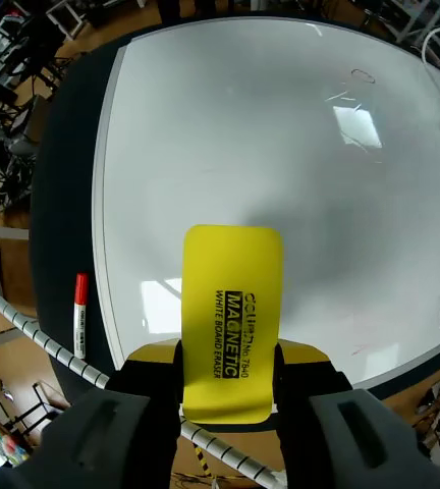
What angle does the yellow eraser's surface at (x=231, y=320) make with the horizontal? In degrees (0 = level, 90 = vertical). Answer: 11 deg
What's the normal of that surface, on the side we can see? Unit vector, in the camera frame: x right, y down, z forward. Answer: [-0.01, -0.19, -0.98]
